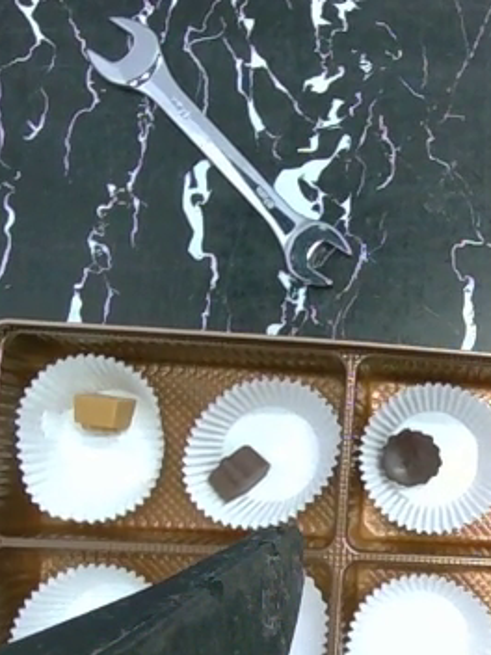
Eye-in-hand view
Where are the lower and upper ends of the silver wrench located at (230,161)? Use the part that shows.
(337,276) and (103,25)
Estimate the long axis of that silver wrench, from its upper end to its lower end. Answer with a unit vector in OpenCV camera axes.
x=0.64, y=0.72, z=-0.27
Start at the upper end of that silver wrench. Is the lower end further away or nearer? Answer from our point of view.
Nearer
